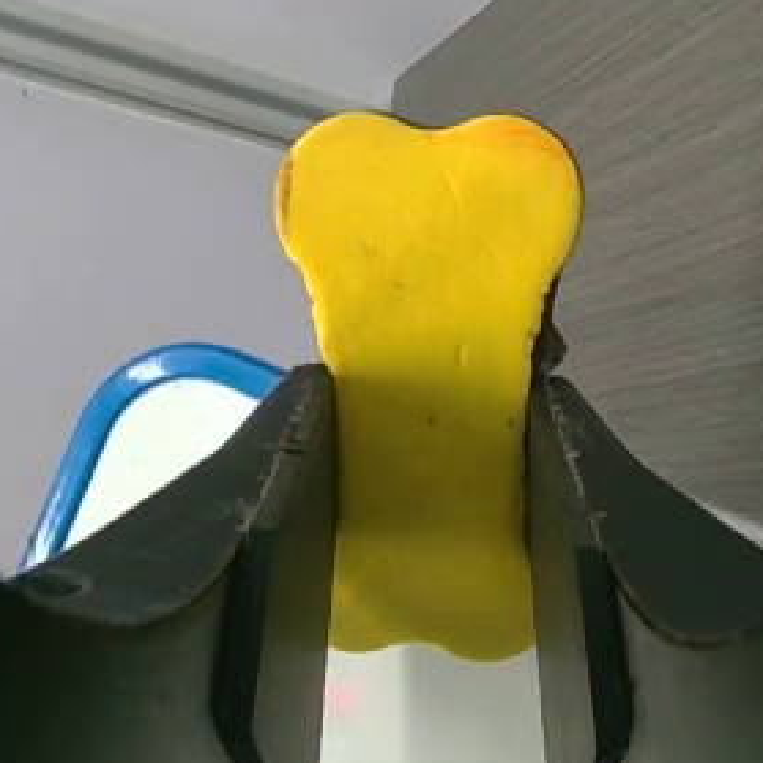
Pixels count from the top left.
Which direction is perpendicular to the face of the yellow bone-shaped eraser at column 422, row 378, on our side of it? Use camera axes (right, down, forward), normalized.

x=-0.12, y=0.30, z=-0.95

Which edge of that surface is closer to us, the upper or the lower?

the upper edge

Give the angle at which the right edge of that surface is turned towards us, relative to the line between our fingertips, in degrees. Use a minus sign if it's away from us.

3

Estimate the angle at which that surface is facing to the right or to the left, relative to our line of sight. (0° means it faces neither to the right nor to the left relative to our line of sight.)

to the left by 5 degrees

